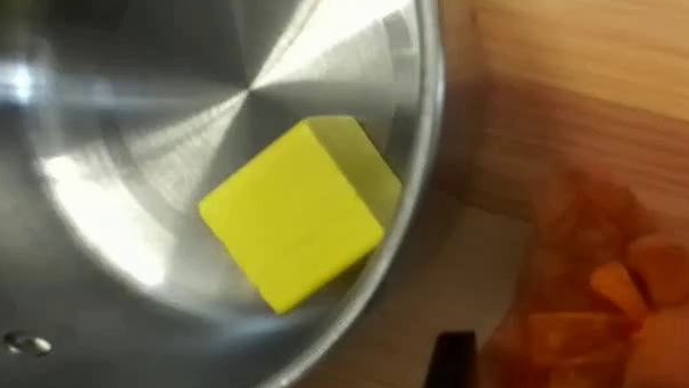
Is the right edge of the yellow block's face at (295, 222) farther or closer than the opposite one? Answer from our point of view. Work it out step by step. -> Normal (right, down, forward): [-0.41, -0.11, -0.91]
Result: Closer.
